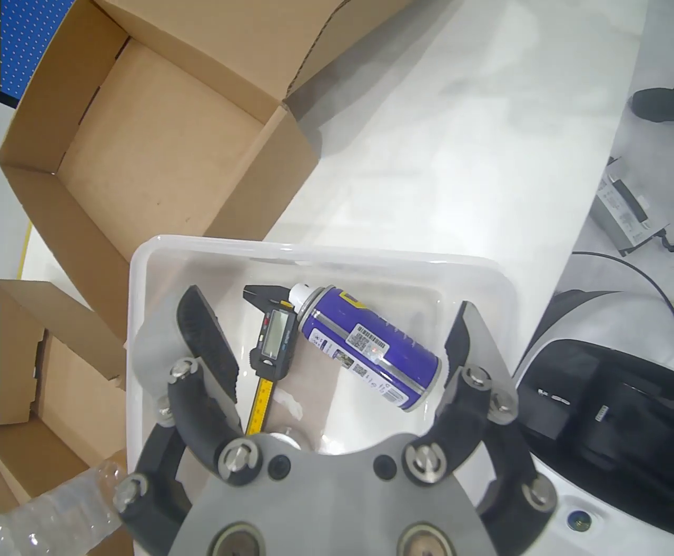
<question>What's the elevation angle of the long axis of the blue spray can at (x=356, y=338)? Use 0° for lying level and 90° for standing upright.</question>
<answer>2°</answer>
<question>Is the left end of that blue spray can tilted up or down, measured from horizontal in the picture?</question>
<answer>up</answer>
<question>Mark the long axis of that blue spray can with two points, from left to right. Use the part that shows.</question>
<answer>(x=290, y=288) and (x=429, y=393)</answer>
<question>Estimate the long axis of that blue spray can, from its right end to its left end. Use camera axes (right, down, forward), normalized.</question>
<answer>x=-0.79, y=-0.56, z=0.24</answer>
